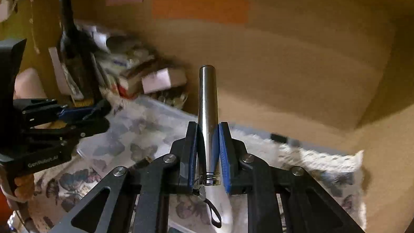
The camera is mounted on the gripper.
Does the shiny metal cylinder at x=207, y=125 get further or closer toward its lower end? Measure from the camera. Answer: Closer.
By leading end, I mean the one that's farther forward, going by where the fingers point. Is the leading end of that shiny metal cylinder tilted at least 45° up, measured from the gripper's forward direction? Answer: No.
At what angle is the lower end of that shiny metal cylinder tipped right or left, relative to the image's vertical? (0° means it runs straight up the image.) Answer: 0°.
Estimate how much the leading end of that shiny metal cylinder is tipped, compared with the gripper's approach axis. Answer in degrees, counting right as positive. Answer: 1
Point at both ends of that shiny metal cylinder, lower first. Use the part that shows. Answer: x=207, y=185 and x=208, y=65
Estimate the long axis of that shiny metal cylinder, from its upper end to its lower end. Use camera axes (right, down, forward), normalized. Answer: (-0.01, 0.87, -0.49)
